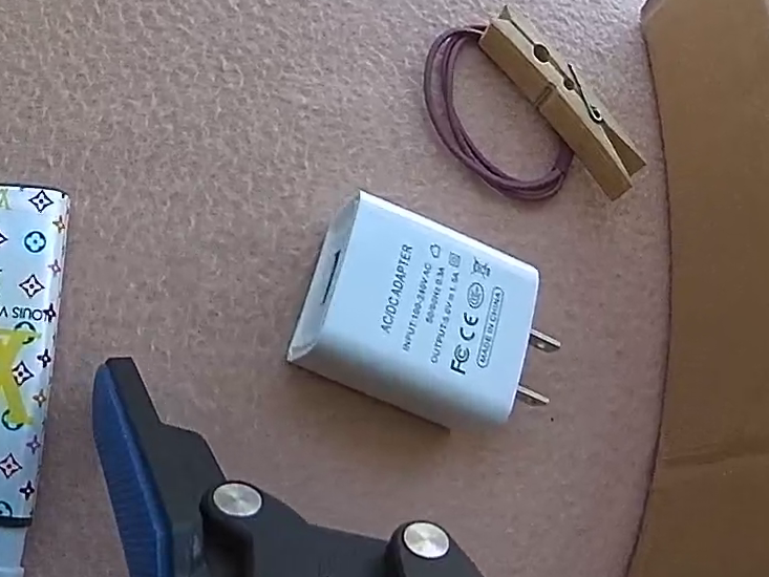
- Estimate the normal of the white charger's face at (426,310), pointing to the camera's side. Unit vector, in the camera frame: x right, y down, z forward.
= [0.37, -0.22, -0.90]
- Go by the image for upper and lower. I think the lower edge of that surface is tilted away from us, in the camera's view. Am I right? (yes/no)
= no
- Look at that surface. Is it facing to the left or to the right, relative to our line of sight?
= to the right
